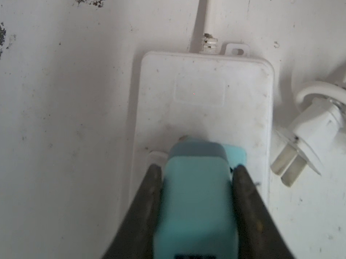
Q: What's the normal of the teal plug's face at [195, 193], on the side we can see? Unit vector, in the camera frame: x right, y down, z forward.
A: x=-0.10, y=-0.83, z=-0.55
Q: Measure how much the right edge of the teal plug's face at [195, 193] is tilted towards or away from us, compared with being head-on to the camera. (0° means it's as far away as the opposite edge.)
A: towards by 5 deg
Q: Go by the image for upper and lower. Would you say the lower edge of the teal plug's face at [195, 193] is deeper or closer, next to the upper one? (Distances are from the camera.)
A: closer
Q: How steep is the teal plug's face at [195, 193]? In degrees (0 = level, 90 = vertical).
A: 69 deg
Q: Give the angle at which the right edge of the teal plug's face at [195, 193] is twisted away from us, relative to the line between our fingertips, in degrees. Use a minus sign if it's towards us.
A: -4
